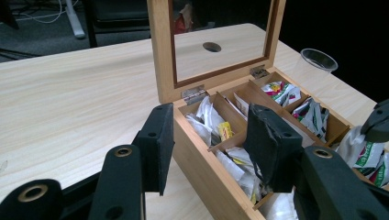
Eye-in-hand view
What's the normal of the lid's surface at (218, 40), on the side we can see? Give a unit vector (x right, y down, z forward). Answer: [0.61, 0.40, -0.68]
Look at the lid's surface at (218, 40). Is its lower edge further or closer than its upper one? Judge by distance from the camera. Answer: Further
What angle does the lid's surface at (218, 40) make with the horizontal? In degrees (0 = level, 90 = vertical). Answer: 71 degrees
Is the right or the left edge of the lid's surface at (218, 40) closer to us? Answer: The left edge
